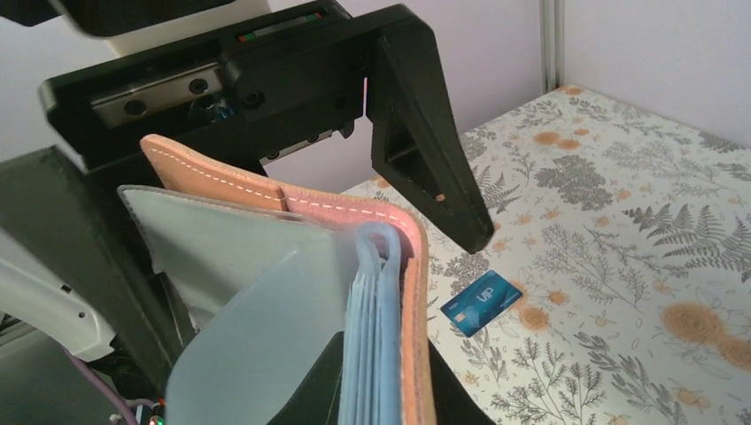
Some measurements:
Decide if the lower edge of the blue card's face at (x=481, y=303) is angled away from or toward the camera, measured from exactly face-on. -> Toward.
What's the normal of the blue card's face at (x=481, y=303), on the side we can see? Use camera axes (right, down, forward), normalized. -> [-0.30, -0.73, -0.62]
